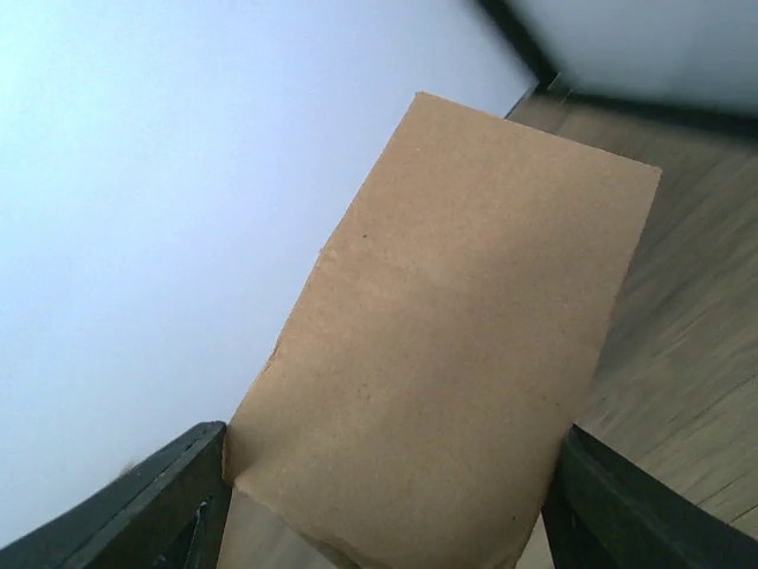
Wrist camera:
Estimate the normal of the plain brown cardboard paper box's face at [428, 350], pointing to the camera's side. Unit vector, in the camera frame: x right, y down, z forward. (-0.11, -0.32, -0.94)
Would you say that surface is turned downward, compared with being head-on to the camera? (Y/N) N
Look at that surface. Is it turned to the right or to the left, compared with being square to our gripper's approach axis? left
